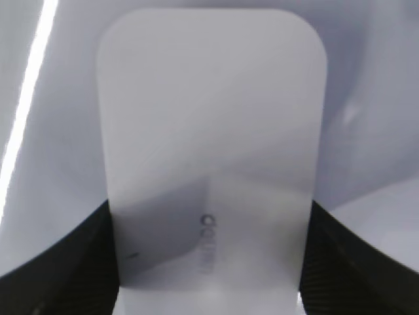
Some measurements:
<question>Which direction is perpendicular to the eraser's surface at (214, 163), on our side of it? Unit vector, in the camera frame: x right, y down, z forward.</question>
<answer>x=-0.02, y=0.35, z=-0.94</answer>
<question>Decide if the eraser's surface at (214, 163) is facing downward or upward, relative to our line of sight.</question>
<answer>down</answer>
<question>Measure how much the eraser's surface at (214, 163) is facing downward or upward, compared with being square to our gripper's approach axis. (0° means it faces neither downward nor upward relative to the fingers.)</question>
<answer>up by 6°</answer>
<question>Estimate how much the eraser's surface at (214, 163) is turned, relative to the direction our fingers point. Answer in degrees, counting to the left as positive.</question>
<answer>3</answer>
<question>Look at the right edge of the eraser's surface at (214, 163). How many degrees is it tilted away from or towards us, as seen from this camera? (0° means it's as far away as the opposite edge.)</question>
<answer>0°</answer>
